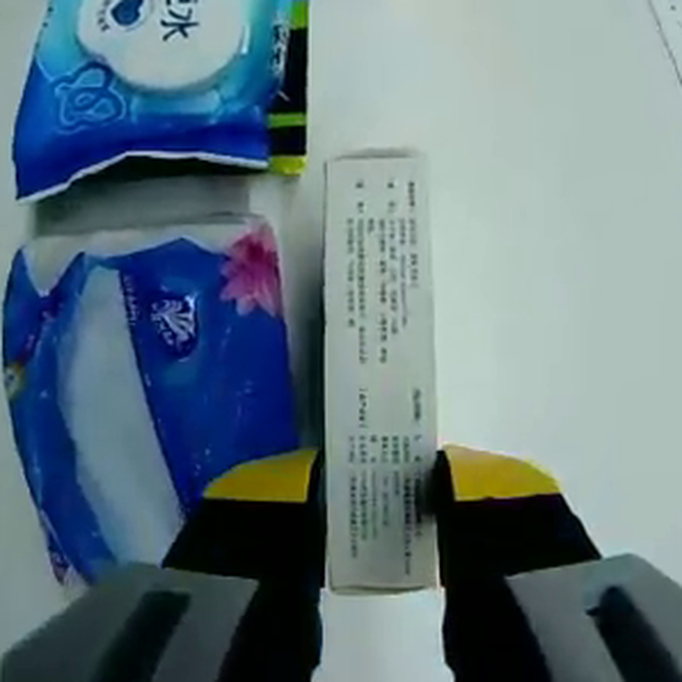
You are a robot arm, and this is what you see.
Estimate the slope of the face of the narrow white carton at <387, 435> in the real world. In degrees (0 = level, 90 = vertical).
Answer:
12 degrees
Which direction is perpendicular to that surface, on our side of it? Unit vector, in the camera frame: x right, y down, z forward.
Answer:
x=-0.07, y=-0.19, z=-0.98
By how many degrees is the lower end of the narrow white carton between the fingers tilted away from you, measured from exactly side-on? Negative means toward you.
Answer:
-8
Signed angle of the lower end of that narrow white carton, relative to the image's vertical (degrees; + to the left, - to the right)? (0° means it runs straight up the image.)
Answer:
-1
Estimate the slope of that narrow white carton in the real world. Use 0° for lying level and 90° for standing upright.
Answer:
7 degrees
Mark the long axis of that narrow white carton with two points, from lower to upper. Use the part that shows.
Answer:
<383, 594> and <375, 152>
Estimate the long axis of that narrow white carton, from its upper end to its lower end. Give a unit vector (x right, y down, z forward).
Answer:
x=0.00, y=0.98, z=-0.18
